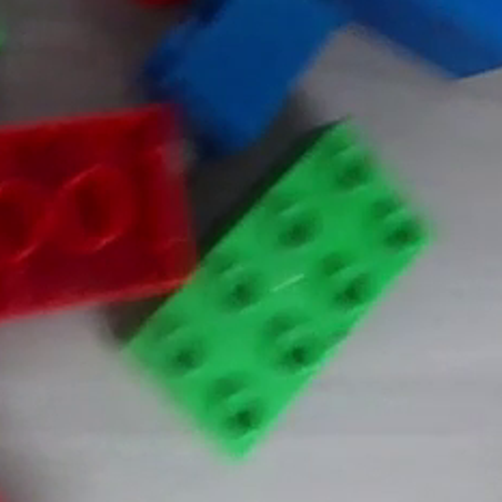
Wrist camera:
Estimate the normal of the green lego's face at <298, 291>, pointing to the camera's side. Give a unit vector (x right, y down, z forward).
[0.32, -0.03, -0.95]

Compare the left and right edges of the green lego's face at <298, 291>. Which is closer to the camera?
Left.

